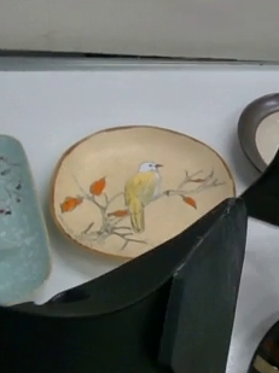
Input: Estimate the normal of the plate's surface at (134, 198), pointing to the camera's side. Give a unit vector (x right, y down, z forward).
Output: x=0.07, y=-0.65, z=-0.76
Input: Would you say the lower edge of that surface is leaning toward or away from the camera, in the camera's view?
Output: toward
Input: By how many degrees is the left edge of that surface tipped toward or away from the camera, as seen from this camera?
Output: 5 deg toward
